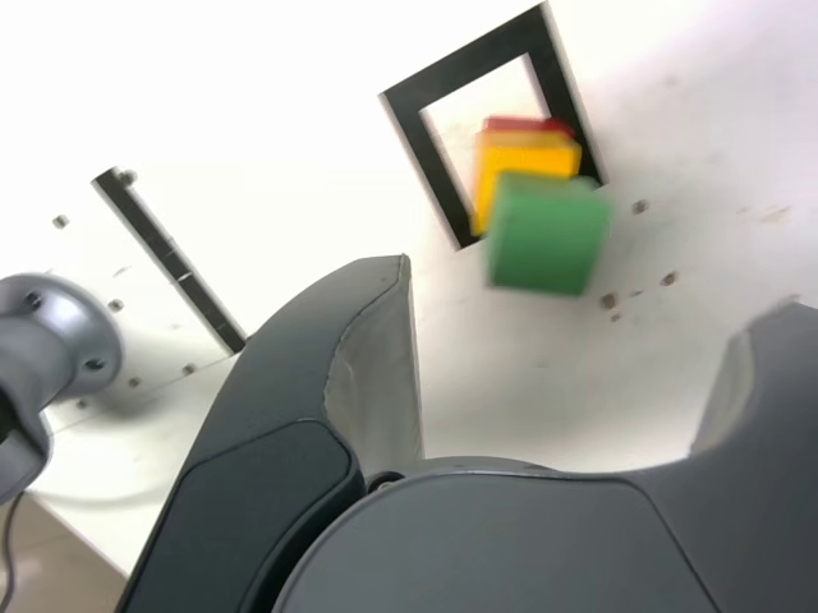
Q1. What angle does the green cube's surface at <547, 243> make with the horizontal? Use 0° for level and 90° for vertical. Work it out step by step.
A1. Normal (right, down, forward): [-0.09, 0.51, -0.85]
Up: [-0.06, 0.47, -0.88]
Result: 3°

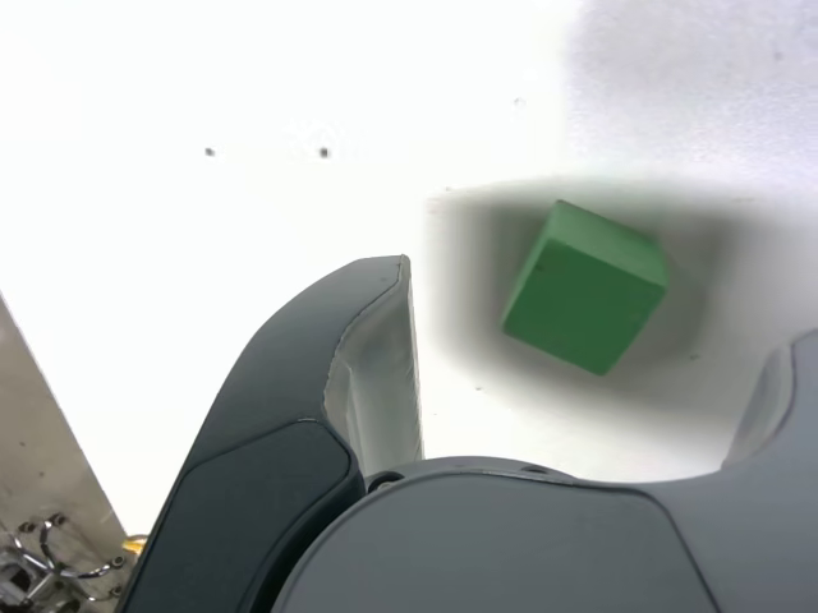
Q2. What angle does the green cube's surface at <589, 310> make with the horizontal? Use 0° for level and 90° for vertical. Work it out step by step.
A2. Normal (right, down, forward): [-0.32, 0.49, -0.81]
Up: [-0.31, 0.49, -0.81]
Result: 1°

